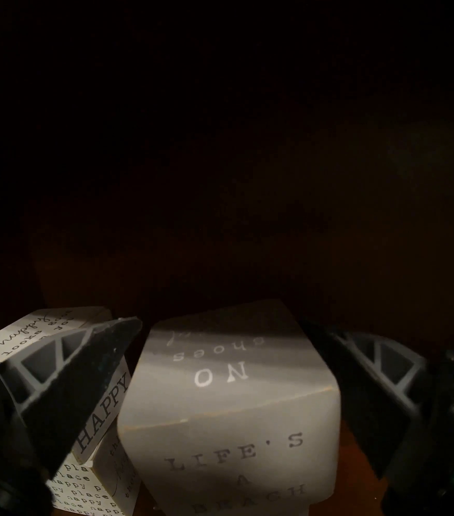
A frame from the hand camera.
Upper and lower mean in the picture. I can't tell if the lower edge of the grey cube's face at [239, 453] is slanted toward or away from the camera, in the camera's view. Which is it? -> away
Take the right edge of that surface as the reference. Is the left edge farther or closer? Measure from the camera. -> closer
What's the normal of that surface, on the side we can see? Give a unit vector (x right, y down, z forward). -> x=0.08, y=0.21, z=-0.97
